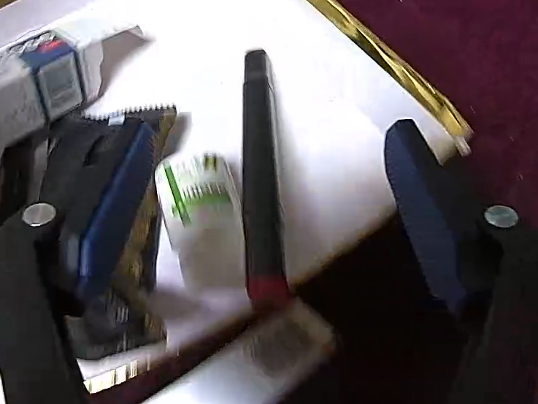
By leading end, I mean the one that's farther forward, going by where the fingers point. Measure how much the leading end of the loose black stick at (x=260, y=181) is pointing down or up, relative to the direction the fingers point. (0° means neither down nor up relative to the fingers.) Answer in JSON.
{"direction": "up", "degrees": 9}

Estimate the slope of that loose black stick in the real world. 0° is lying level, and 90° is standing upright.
21°.

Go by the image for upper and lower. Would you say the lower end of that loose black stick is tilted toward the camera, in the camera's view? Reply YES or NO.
YES

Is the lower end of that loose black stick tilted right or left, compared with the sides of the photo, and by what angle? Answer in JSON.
{"direction": "right", "degrees": 3}

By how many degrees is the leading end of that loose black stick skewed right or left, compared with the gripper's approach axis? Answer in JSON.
{"direction": "left", "degrees": 3}

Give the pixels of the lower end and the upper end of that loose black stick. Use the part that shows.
(x=268, y=311) and (x=254, y=50)

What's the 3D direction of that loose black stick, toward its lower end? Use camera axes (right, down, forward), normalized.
(0.05, 0.75, -0.66)

